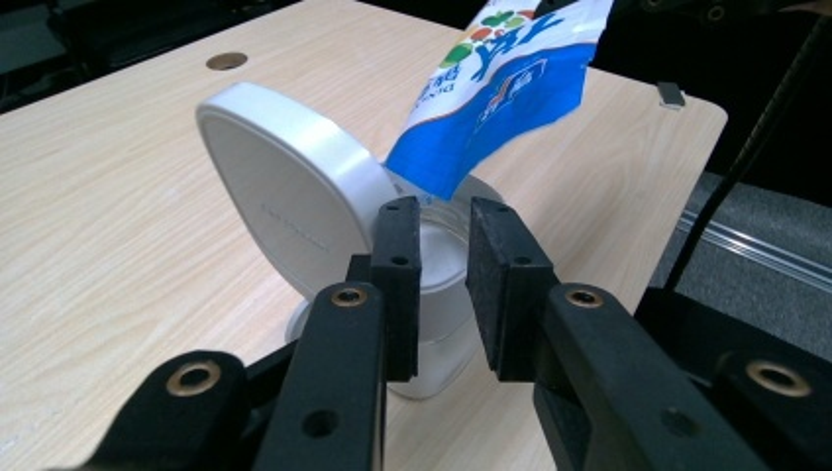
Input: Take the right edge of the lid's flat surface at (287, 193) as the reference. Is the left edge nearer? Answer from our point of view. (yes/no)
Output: No.
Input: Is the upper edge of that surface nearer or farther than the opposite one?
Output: Nearer.
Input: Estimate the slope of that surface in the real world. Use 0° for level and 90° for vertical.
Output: 87°.
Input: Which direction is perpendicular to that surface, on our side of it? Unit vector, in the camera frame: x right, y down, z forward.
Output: (-0.62, 0.60, -0.50)
